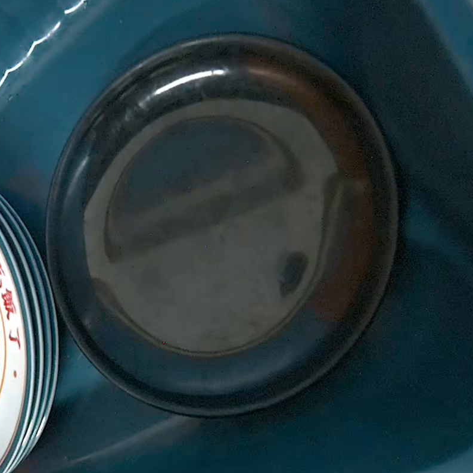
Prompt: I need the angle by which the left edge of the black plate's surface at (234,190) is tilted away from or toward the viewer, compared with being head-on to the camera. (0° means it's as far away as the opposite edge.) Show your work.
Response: Normal (right, down, forward): x=-0.18, y=-0.03, z=-0.98
Result: 11° away from the viewer.

